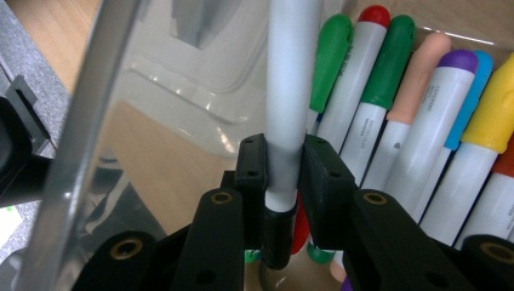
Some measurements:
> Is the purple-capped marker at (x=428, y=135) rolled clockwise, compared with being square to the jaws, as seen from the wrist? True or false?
true
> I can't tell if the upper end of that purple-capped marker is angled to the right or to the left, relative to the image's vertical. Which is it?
right
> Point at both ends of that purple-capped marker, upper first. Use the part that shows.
(x=466, y=50) and (x=395, y=208)
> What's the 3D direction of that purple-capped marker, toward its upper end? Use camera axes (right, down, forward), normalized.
x=0.25, y=-0.93, z=-0.26
